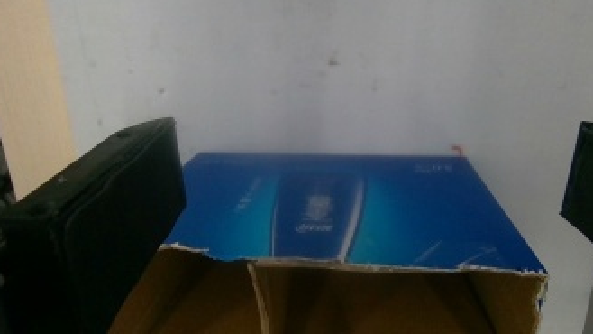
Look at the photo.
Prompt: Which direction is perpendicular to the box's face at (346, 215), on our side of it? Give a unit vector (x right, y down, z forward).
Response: x=-0.02, y=-0.93, z=-0.37

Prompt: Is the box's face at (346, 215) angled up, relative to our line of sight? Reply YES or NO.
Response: YES

